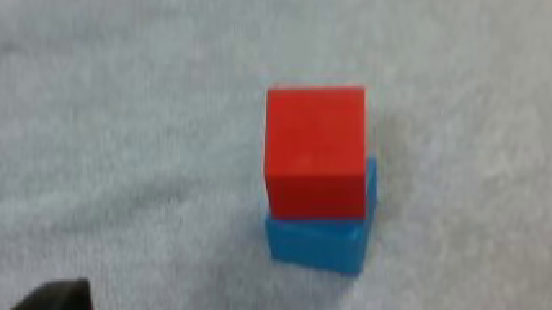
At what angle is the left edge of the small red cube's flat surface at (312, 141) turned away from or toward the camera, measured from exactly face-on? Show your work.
Normal (right, down, forward): x=-0.07, y=-0.47, z=-0.88
Result: away from the camera by 3°

